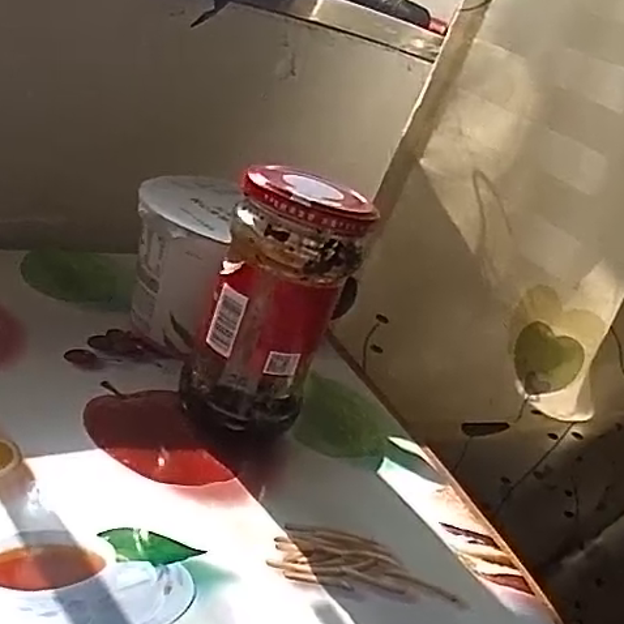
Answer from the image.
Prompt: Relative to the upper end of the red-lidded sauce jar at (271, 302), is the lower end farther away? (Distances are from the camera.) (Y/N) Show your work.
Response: Ends: lower (225, 431); upper (318, 175)
Axis, upper to lower (right, down, forward): [-0.34, 0.87, 0.35]
Result: Y

